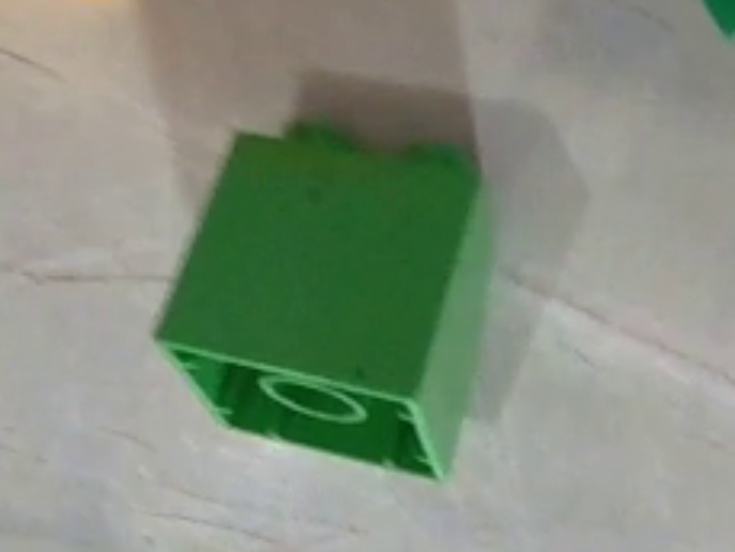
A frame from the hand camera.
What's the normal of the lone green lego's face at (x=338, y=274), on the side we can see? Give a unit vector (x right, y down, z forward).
(-0.15, -0.40, -0.90)
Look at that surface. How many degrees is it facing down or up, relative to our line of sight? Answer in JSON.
{"direction": "up", "degrees": 24}
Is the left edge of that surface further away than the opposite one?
Yes
